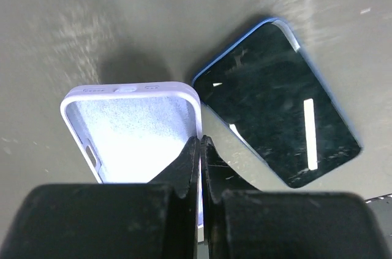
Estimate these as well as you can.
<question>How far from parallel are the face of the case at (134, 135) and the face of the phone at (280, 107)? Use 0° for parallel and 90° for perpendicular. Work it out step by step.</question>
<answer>Normal (right, down, forward): (0.03, 0.66, -0.75)
Other normal: (0.05, 0.59, -0.81)
Result: 5 deg</answer>
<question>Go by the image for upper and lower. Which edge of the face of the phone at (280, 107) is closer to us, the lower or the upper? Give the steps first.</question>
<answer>Normal (right, down, forward): (0.05, 0.59, -0.81)
Result: The upper edge</answer>
